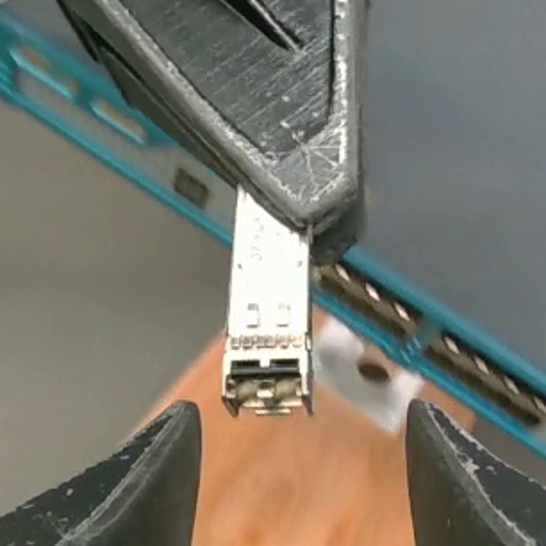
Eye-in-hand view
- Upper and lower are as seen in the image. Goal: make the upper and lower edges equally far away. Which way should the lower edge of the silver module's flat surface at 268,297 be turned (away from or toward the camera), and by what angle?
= Turn it away from the camera by 31 degrees.
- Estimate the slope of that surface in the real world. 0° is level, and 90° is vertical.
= 26 degrees.
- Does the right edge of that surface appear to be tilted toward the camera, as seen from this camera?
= Yes.
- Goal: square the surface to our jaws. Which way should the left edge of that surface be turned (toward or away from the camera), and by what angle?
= Turn it toward the camera by 6 degrees.
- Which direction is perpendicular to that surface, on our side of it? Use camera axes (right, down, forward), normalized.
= (-0.15, -0.54, -0.83)
